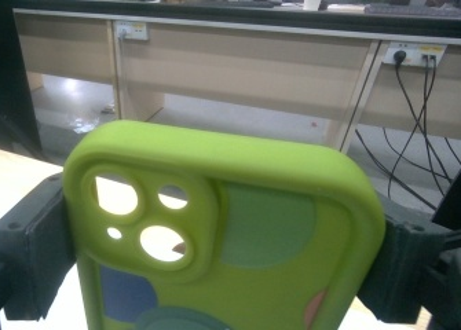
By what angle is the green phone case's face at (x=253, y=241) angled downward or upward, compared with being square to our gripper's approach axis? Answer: 6° down
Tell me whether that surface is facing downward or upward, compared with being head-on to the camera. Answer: down
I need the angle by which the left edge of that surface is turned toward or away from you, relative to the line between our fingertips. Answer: 13° away
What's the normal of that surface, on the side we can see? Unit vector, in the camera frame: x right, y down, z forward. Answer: x=-0.03, y=0.39, z=-0.92
